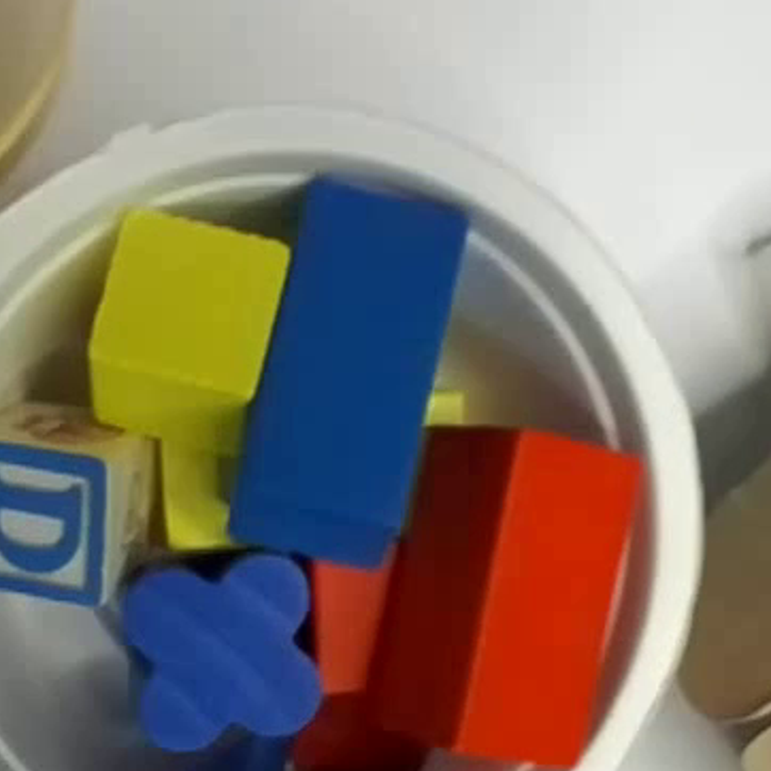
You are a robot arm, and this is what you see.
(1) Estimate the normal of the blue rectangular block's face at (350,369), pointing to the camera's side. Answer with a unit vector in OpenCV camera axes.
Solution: [0.17, -0.35, -0.92]
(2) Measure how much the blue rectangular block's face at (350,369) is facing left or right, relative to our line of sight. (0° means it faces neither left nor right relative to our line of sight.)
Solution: 9 degrees right
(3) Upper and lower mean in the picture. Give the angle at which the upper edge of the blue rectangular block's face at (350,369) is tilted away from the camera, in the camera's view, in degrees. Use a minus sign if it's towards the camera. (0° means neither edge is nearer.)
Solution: 21
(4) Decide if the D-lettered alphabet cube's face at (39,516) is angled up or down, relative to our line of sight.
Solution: down
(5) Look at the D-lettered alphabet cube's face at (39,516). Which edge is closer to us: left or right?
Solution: right
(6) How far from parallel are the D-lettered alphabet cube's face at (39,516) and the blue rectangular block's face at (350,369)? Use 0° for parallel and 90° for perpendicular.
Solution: 38 degrees
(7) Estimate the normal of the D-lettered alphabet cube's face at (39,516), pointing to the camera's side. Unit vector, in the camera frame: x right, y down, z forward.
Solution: [-0.14, 0.22, -0.97]
